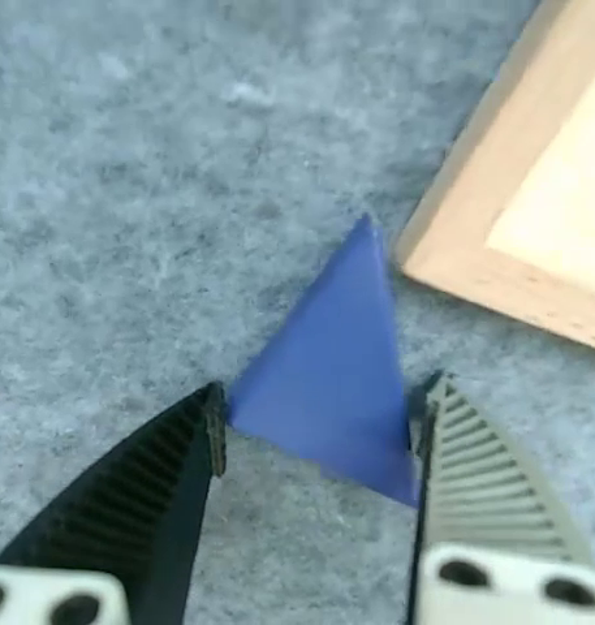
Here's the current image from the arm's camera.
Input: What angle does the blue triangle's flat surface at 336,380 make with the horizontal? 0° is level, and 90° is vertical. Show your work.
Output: Normal (right, down, forward): (0.03, 0.43, -0.90)
Up: (0.07, 0.51, -0.86)
Result: 5°
